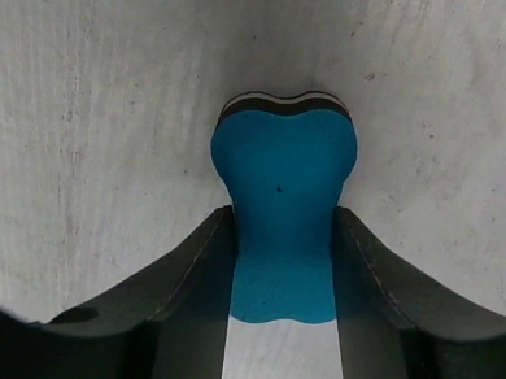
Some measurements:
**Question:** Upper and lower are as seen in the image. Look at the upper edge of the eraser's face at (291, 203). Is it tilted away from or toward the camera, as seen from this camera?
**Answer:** Toward.

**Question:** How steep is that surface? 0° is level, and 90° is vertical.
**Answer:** 7 degrees.

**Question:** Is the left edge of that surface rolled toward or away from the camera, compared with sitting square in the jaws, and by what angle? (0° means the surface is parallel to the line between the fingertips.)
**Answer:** Toward by 7 degrees.

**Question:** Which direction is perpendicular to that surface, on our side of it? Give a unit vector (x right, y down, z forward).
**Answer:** [0.07, 0.47, -0.88]

